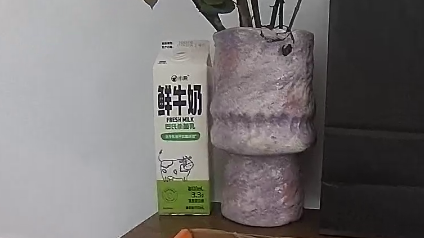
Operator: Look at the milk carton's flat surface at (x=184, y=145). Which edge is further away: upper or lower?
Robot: The lower edge.
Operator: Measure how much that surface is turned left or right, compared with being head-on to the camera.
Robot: 11 degrees left.
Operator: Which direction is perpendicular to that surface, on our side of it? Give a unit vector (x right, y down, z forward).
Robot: [-0.12, 0.08, -0.99]
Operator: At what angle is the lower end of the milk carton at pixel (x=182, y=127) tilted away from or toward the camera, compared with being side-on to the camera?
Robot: 6 degrees away from the camera.
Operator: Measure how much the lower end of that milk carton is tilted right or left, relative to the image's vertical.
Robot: 1 degree right.
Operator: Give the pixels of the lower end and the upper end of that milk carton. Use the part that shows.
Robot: (x=185, y=214) and (x=182, y=40)
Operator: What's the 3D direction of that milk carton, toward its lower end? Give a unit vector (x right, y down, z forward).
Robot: [0.01, 1.00, 0.08]
